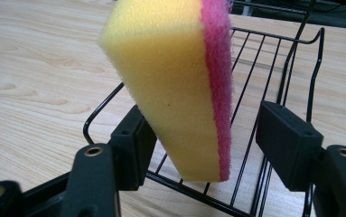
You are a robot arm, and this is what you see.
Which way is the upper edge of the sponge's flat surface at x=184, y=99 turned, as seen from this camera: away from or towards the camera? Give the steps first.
Normal (right, down, forward): [-0.10, 0.79, -0.60]
Result: Towards
